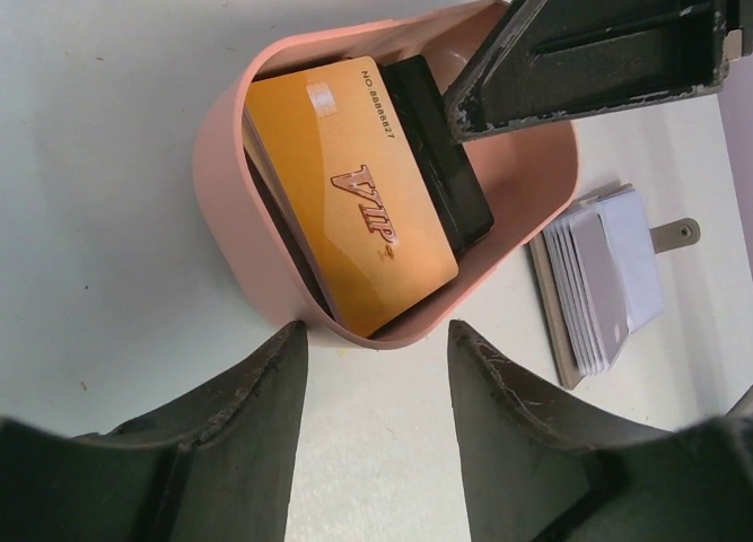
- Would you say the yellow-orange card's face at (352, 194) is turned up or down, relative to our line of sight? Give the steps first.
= Normal (right, down, forward): (0.56, -0.10, -0.83)
Result: Up
